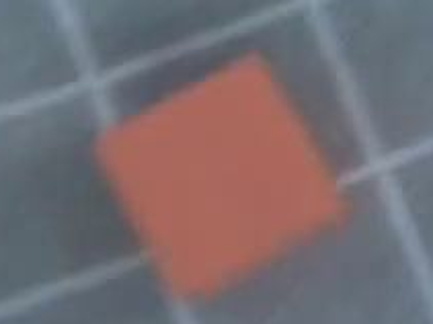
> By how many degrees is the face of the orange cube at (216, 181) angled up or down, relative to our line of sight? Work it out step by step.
Normal (right, down, forward): [-0.15, -0.10, -0.98]
Result: 5° up.
